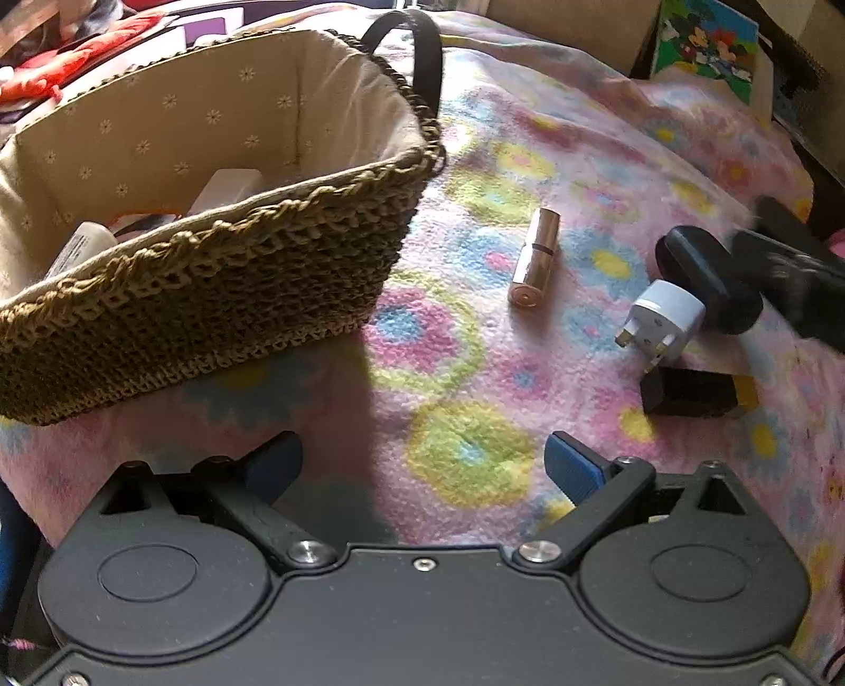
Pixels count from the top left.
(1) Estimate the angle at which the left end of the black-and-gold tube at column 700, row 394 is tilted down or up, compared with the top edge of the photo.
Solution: 6° up.
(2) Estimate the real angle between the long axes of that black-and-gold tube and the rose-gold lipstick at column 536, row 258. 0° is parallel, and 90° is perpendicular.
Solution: 76°.
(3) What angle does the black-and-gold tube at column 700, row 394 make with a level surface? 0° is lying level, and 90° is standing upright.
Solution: 2°.
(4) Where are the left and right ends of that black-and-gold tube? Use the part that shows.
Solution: column 640, row 388 and column 759, row 400
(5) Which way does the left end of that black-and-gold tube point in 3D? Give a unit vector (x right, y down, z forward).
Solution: [-0.99, -0.13, -0.01]
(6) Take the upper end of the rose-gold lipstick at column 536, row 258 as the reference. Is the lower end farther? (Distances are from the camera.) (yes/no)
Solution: No.
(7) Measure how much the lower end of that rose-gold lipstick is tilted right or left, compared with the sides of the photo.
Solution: 14° left.
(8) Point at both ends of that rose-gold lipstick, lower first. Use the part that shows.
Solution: column 523, row 308 and column 548, row 208
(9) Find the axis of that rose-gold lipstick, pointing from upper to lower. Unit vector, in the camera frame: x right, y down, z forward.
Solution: [-0.35, 0.83, -0.44]
